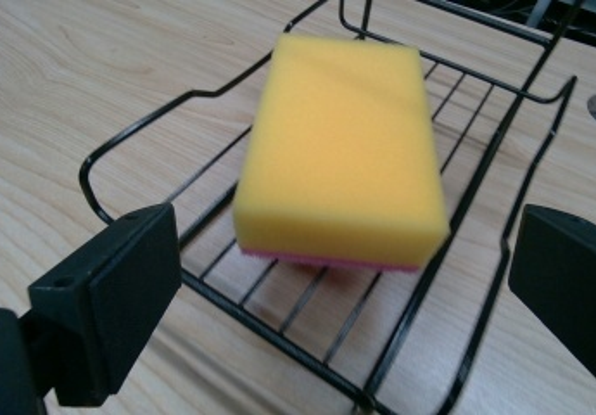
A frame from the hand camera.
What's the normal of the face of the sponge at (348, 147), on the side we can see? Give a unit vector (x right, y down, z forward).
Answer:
[0.02, -0.58, -0.81]
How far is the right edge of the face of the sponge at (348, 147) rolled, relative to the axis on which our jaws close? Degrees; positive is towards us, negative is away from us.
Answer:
-3
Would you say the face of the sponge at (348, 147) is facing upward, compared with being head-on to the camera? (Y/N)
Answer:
Y
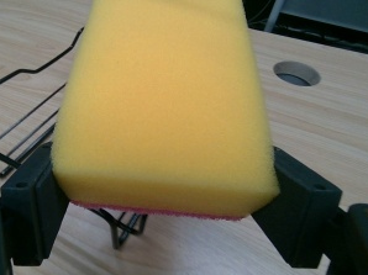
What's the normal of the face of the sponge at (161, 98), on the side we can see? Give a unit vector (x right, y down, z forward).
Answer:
[0.21, -0.48, -0.85]
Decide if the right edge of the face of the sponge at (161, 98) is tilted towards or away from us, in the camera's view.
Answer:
away
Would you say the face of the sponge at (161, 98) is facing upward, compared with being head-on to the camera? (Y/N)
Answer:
Y
